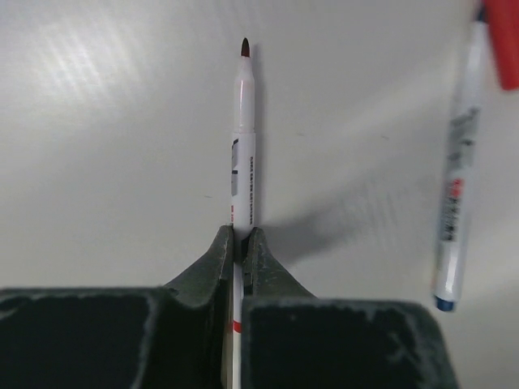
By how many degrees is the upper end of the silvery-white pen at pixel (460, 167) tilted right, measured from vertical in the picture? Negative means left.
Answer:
7
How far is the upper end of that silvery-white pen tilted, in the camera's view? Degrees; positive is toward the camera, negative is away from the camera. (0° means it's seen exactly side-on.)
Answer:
14
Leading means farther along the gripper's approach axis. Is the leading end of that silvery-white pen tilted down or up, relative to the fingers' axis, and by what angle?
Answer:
Up by 57 degrees.
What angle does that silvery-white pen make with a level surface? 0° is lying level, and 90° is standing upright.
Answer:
0 degrees.
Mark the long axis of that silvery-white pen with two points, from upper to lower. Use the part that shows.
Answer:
(480, 7) and (443, 310)
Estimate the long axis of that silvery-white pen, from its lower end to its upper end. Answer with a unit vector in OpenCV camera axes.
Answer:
[-0.07, -0.96, -0.28]
